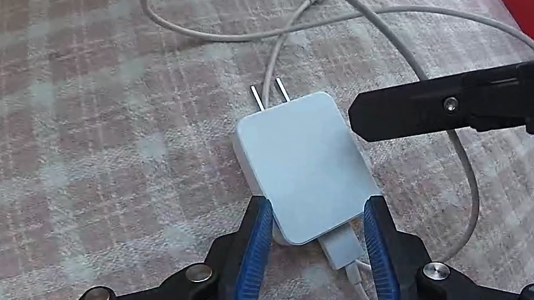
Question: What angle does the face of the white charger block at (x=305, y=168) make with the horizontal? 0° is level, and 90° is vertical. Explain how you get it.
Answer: Normal (right, down, forward): x=0.19, y=-0.28, z=-0.94
Up: x=0.28, y=-0.34, z=-0.90
Result: 7°

